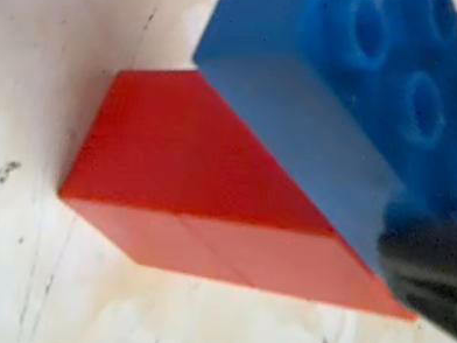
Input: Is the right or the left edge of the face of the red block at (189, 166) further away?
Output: The left edge
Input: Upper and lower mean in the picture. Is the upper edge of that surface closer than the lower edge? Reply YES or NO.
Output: NO
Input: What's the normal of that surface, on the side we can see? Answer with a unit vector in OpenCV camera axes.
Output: [-0.55, -0.44, -0.71]
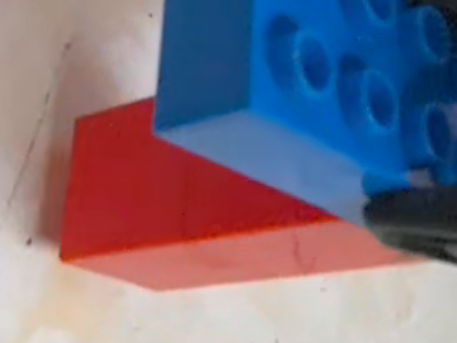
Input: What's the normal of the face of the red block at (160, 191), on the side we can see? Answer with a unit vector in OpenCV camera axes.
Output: [-0.65, -0.15, -0.75]
